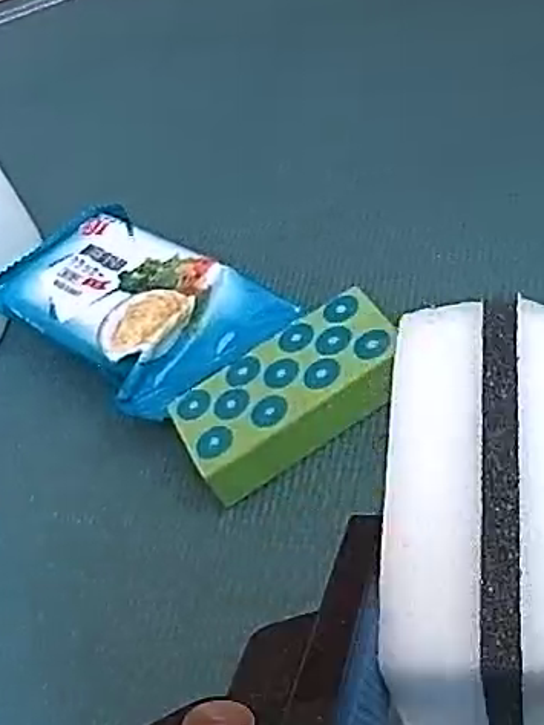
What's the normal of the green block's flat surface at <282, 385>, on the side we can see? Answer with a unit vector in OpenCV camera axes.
(-0.37, -0.61, -0.70)
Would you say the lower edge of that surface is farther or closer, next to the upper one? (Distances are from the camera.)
Closer.
